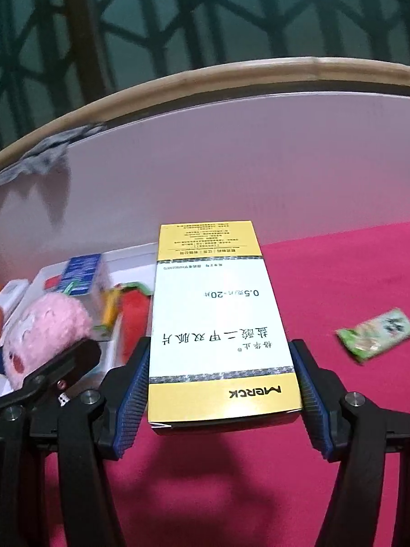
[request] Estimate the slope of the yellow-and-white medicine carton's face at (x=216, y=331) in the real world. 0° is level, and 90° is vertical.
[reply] 14 degrees
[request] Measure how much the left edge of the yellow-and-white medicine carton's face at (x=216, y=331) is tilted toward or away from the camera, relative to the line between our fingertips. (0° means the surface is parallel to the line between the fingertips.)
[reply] away from the camera by 1 degree
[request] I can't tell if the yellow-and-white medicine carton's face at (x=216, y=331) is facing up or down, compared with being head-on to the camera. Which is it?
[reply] up
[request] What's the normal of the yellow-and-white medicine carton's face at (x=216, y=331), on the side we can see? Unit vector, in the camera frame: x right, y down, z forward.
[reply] [-0.06, -0.69, -0.72]
